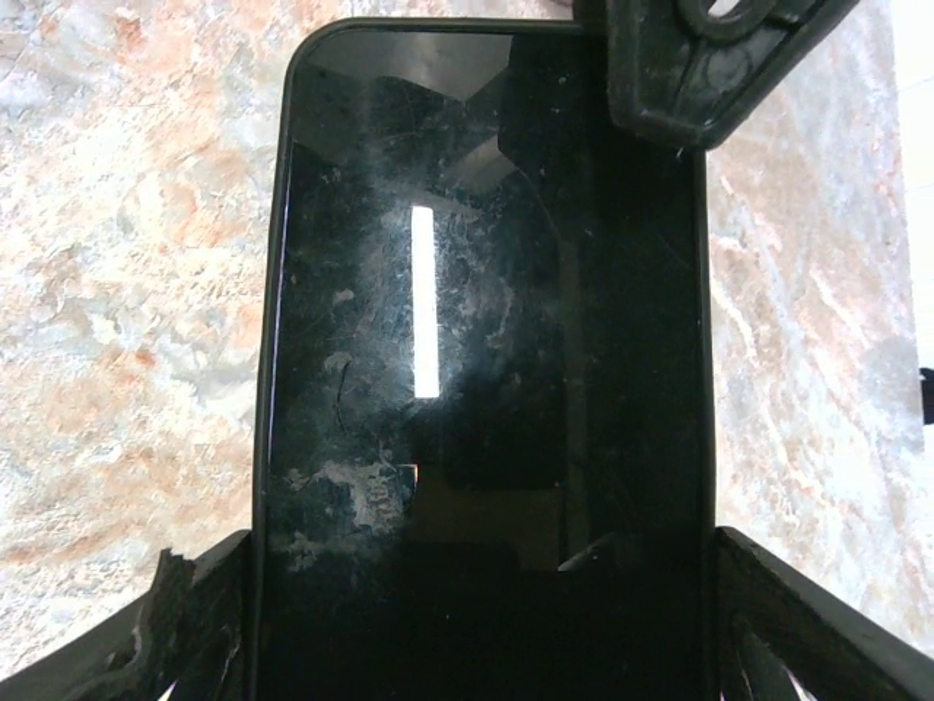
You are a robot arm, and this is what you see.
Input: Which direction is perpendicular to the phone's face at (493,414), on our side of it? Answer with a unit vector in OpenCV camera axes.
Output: [0.01, -0.12, -0.99]
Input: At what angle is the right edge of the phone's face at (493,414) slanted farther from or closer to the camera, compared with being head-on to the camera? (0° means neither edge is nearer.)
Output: Farther by 3 degrees
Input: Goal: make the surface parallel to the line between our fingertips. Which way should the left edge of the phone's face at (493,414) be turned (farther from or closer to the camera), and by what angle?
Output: Turn it farther from the camera by 2 degrees
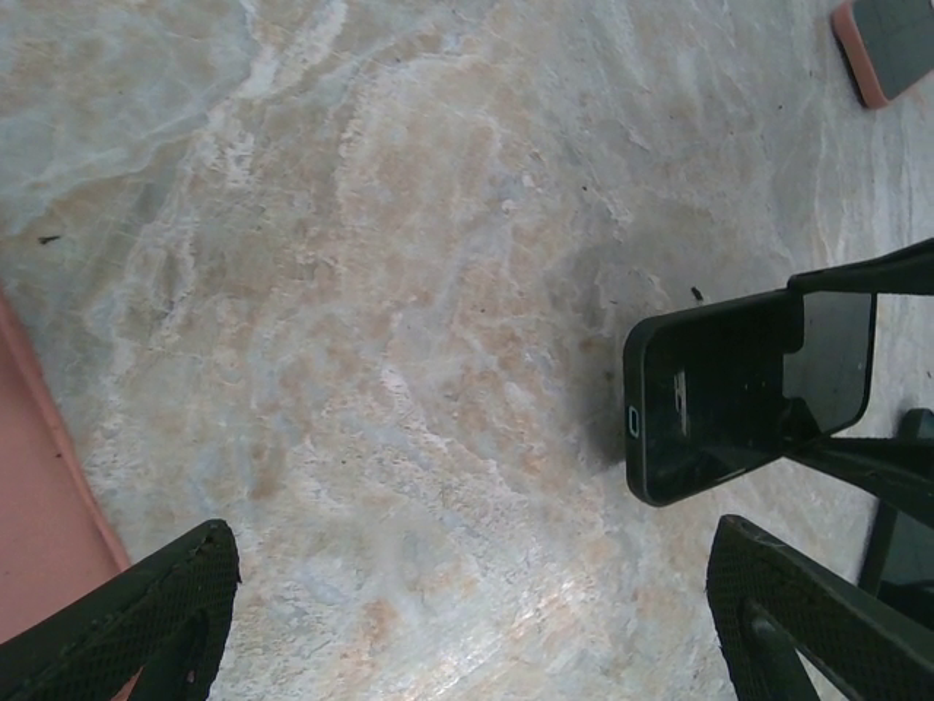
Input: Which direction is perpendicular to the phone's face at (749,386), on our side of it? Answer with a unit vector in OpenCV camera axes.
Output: [0.43, 0.14, -0.89]
